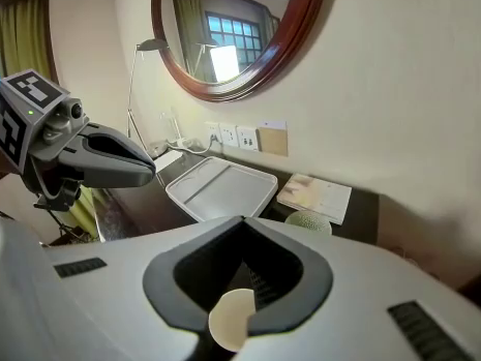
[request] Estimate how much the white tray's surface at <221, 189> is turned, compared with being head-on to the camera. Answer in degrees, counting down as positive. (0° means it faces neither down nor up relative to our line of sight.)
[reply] -45
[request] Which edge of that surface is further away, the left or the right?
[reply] the left edge
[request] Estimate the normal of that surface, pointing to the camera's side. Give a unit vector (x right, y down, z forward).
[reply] x=-0.17, y=-0.72, z=-0.67
